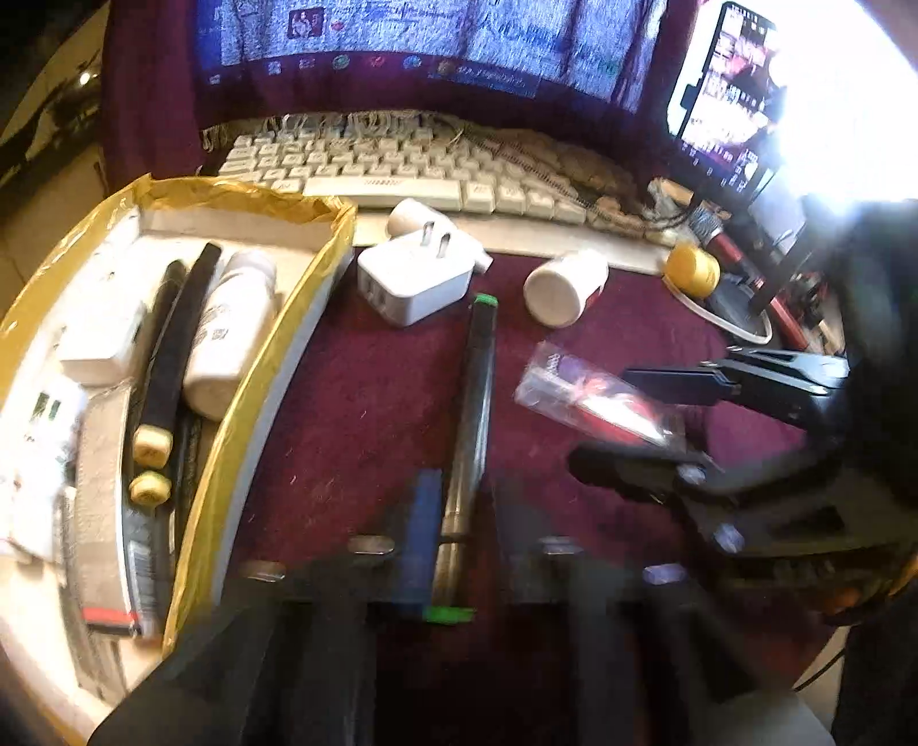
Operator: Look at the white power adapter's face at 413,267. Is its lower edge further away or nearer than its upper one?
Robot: nearer
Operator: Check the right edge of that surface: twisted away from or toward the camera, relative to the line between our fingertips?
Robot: away
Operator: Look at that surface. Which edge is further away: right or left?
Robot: right
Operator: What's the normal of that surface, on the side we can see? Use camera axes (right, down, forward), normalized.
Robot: [0.21, -0.52, -0.83]
